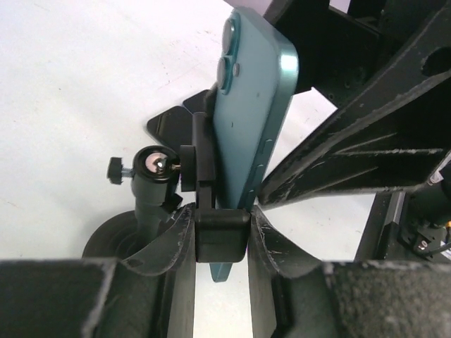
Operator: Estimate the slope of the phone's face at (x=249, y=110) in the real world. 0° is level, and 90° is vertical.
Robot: 85 degrees
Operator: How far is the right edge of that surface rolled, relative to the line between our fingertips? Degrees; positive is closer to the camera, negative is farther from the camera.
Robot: 71
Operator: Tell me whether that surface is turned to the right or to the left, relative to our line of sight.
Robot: left
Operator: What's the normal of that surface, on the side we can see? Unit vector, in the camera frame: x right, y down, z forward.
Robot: (-0.95, 0.03, -0.31)
